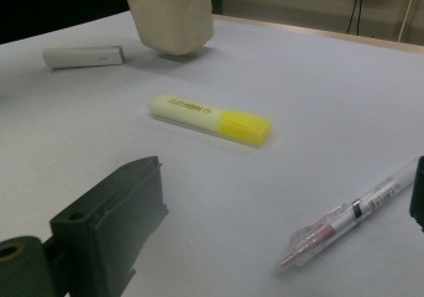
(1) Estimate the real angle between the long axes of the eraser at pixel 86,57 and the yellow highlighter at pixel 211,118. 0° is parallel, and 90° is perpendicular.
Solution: 34°
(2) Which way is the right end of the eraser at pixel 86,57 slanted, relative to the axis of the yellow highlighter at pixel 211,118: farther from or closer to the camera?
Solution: farther
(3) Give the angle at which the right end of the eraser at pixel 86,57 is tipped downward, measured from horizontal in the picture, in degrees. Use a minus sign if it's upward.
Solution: -3
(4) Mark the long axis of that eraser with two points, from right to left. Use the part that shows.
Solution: 123,55 and 44,59
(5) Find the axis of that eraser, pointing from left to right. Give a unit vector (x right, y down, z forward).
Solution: x=0.99, y=-0.09, z=-0.07
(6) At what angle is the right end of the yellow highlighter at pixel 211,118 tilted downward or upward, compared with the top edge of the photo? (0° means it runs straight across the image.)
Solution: down by 16°
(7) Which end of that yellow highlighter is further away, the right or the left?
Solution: left
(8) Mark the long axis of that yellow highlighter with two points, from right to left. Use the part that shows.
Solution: 269,135 and 149,101
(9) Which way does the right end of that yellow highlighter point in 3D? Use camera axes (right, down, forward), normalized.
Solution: x=0.83, y=0.28, z=-0.48
